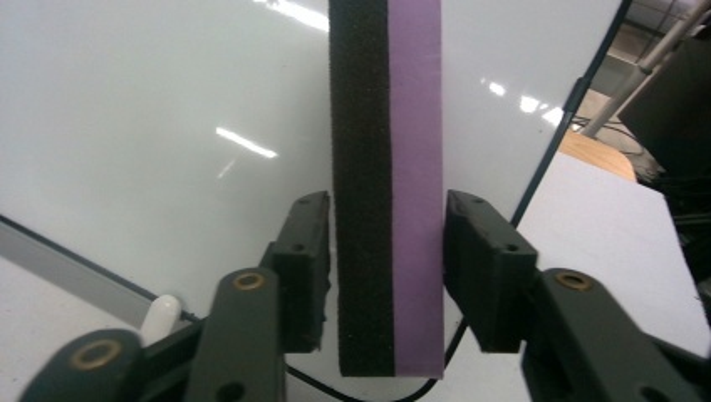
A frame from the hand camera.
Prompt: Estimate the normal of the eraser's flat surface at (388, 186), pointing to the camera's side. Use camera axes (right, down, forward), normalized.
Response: x=0.02, y=0.11, z=-0.99

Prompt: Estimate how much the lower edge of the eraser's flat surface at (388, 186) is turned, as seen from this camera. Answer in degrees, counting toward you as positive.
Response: -4

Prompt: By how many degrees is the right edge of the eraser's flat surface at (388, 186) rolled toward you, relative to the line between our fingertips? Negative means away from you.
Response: -1

